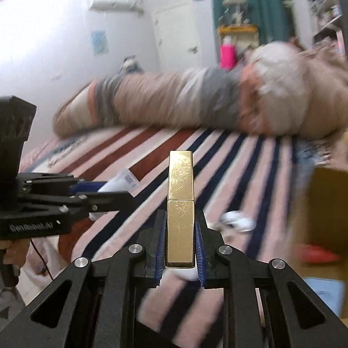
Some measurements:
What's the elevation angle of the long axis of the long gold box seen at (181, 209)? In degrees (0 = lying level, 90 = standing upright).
19 degrees
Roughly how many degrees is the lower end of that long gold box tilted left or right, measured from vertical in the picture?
left by 2 degrees
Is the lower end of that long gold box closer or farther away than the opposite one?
closer
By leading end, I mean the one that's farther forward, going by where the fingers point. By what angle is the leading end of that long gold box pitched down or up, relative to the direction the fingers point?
up by 41 degrees
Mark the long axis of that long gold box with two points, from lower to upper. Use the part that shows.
(178, 268) and (183, 150)
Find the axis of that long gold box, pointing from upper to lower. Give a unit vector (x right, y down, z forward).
x=-0.06, y=0.84, z=-0.55
